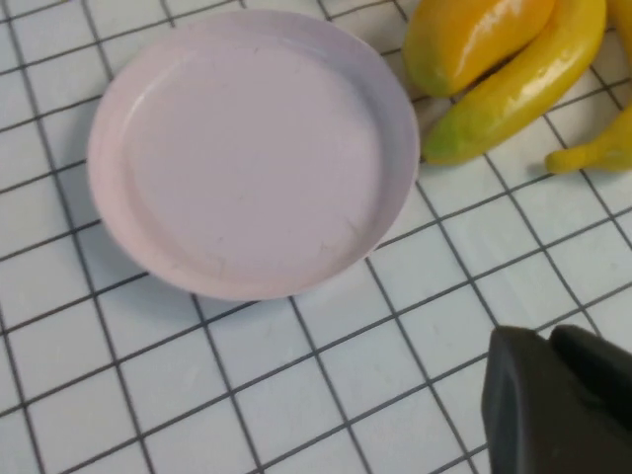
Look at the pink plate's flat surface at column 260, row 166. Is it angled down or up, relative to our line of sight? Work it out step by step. Normal (right, down, forward): (0.05, -0.35, -0.94)
Result: up
